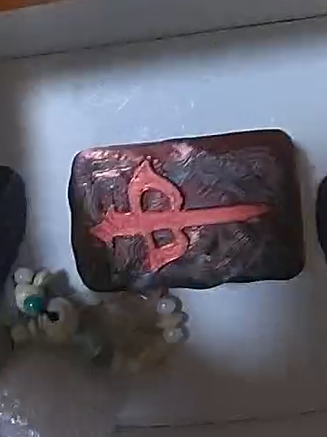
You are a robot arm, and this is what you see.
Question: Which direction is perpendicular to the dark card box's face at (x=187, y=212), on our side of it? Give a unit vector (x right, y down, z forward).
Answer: (-0.11, 0.10, -0.99)

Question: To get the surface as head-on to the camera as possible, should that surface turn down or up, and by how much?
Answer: Turn it 5° up.

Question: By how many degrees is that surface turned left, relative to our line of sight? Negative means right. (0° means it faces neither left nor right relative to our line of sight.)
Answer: 4

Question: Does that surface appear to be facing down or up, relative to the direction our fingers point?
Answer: Up.

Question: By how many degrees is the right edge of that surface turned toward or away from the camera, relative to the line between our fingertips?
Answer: 7° toward the camera.

